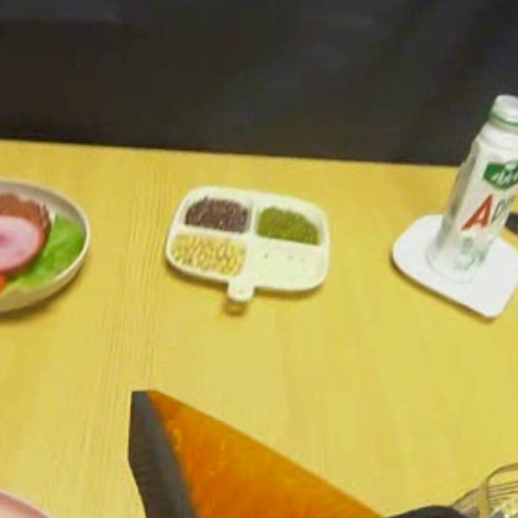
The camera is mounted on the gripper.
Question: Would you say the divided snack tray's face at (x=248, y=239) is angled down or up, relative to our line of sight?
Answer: up

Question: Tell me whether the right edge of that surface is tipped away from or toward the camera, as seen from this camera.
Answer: away

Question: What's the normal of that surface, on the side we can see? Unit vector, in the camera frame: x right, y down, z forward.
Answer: x=0.17, y=-0.77, z=-0.61

